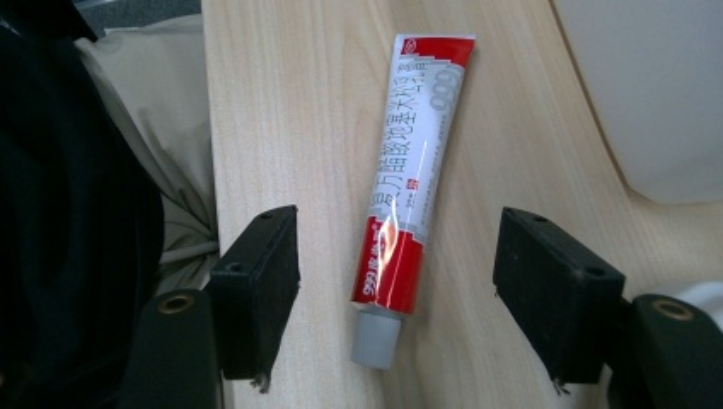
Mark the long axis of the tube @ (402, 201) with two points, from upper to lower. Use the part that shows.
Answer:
(434, 30) and (370, 367)
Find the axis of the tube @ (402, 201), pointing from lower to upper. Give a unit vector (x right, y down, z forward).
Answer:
(0.21, -0.92, 0.32)
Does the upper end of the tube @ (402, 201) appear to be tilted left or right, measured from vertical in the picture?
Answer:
right
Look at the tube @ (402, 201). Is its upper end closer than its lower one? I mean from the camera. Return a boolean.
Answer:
false
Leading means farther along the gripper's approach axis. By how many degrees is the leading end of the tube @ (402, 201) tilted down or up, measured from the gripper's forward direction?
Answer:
53° up
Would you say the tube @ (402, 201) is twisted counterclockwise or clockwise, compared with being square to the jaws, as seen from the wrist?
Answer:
clockwise
